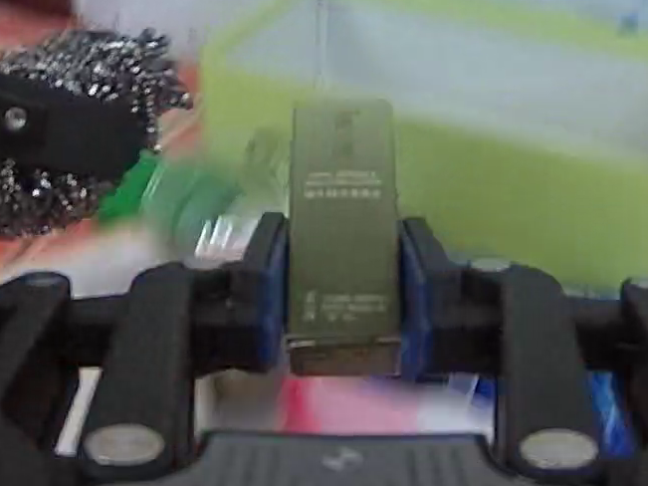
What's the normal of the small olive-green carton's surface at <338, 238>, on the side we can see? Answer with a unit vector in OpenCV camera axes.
x=-0.05, y=-0.49, z=-0.87
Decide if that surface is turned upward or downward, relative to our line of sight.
up
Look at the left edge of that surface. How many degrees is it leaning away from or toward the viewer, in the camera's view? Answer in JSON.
{"direction": "away", "degrees": 2}
